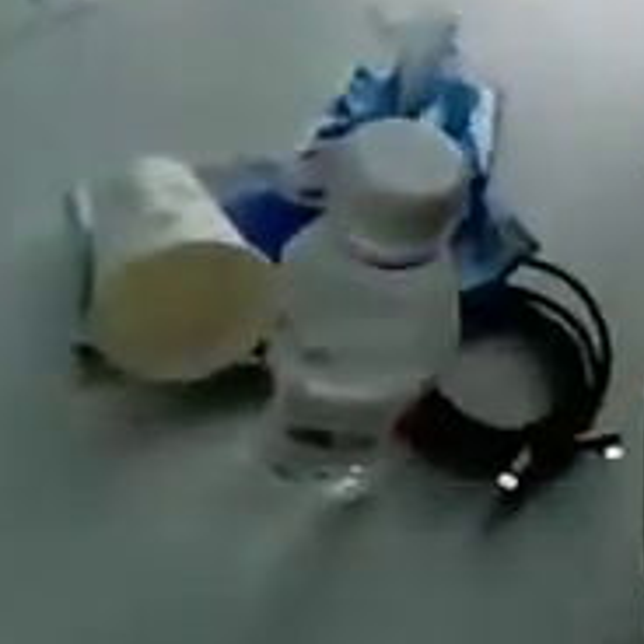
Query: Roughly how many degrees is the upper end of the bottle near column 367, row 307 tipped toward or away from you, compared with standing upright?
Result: Away from me by 13 deg
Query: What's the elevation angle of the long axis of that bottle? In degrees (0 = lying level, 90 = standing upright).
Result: 77 deg
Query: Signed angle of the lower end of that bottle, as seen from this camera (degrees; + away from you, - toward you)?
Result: 44
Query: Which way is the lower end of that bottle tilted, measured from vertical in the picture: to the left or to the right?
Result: To the left
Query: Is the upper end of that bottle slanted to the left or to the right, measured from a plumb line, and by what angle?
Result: To the right by 2 deg
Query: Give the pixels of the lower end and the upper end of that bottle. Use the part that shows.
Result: column 318, row 492 and column 411, row 119
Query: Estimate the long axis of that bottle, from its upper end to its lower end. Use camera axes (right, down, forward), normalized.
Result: x=-0.15, y=0.73, z=0.67
